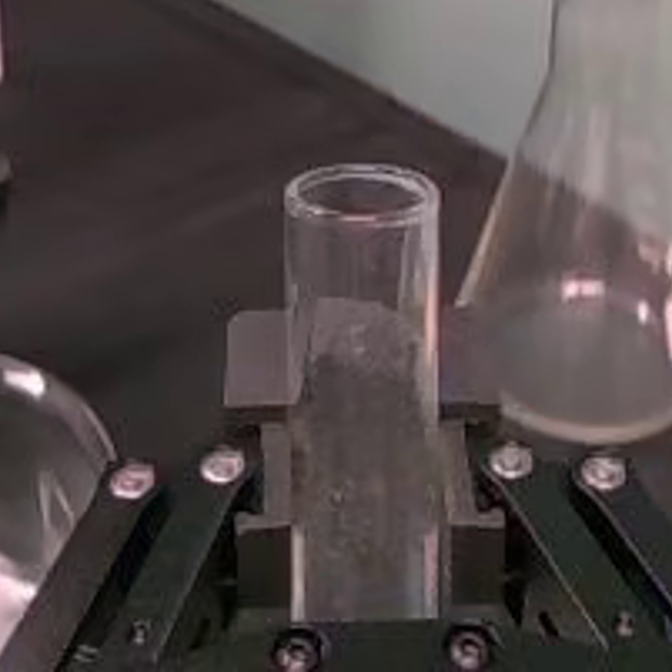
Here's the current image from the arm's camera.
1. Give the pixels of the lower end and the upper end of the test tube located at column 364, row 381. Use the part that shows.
column 374, row 622 and column 356, row 165
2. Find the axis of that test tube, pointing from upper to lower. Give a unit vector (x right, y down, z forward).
x=0.03, y=0.98, z=0.22
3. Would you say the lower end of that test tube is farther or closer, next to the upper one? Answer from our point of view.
farther
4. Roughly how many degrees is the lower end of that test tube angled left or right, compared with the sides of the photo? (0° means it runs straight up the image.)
2° right
